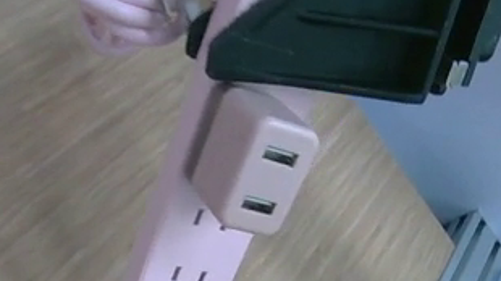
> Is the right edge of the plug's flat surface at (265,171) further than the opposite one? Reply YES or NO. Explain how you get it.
Normal (right, down, forward): (0.27, 0.31, -0.91)
Result: YES
